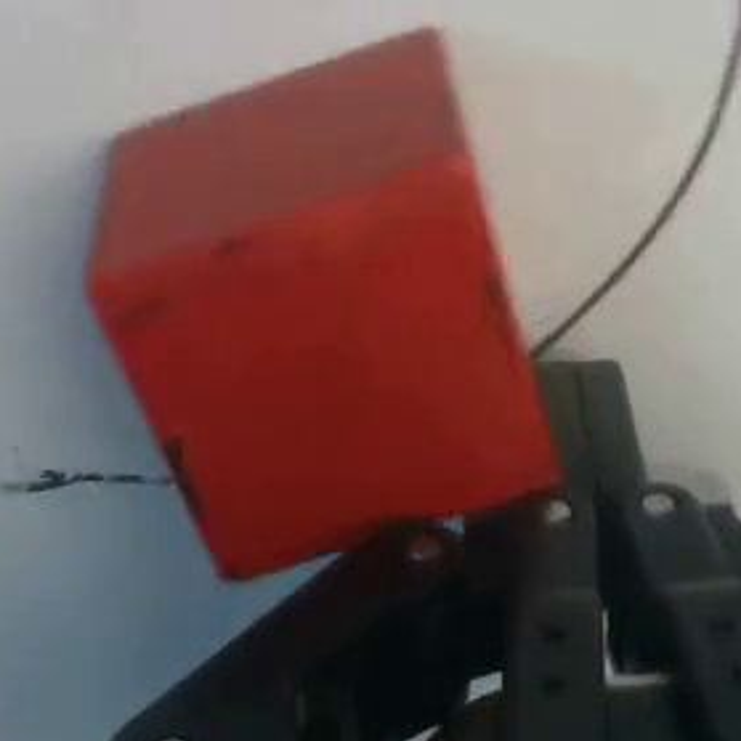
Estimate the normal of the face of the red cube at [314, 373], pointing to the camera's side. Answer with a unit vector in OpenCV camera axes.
[-0.05, 0.40, -0.91]

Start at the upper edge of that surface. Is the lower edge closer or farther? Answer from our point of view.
farther

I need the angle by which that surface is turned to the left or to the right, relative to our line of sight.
5° left

